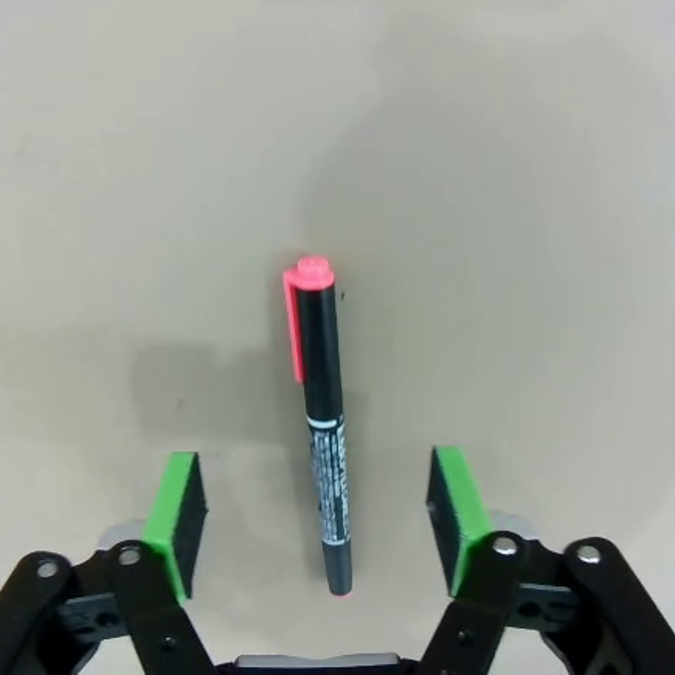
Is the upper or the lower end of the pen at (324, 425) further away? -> lower
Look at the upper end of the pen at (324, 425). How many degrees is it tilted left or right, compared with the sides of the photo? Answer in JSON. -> {"direction": "left", "degrees": 6}
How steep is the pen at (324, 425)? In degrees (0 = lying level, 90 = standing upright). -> 0°
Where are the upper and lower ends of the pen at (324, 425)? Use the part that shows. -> (305, 257) and (342, 594)
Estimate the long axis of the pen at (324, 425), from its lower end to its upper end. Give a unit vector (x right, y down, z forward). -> [-0.08, -0.88, -0.47]
